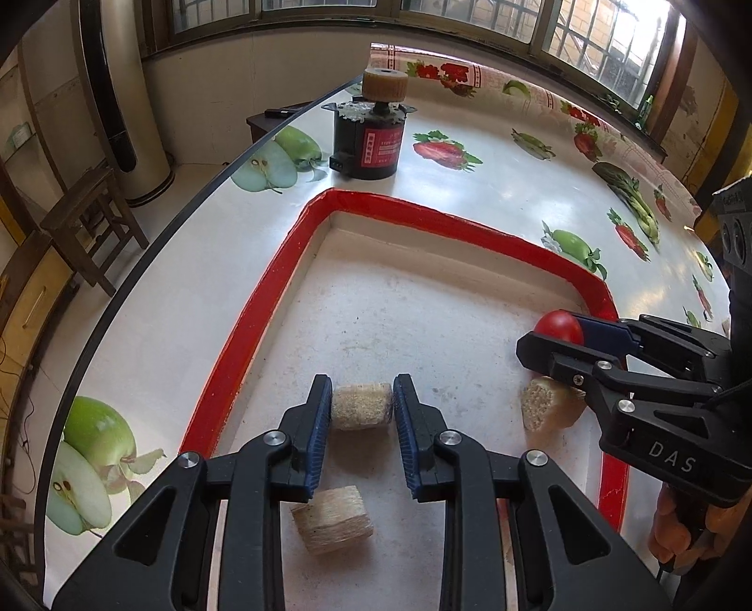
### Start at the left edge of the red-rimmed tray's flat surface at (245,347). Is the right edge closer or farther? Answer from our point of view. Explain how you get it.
Normal (right, down, forward): [0.96, 0.13, -0.25]
Result: farther

